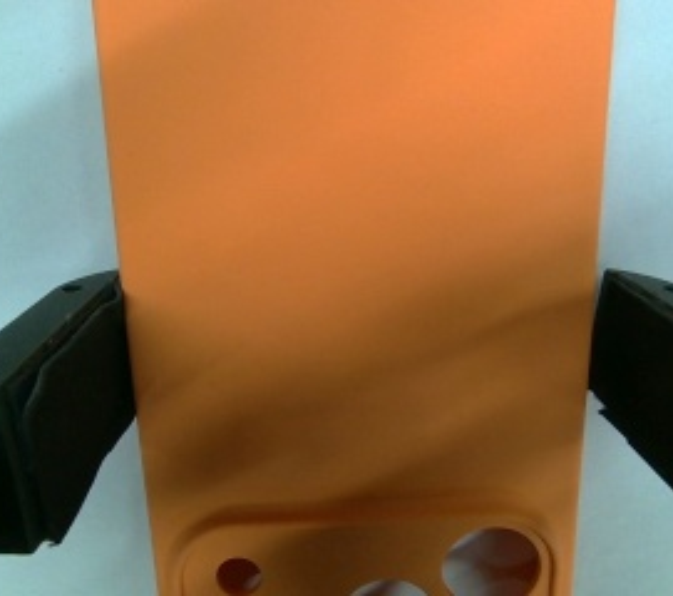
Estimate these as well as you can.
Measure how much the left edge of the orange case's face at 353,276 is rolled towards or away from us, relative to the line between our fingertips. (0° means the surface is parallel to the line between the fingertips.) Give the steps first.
Normal (right, down, forward): (0.03, 0.22, -0.98)
Line between the fingertips: (1.00, 0.00, 0.01)
Result: 1° towards
